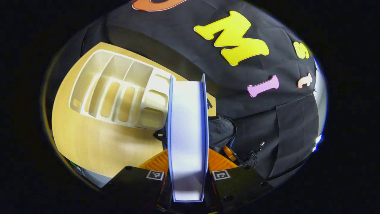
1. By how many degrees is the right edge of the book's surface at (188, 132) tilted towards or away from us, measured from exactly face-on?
away by 2 deg
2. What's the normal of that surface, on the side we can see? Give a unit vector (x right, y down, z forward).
[0.05, -0.25, -0.97]
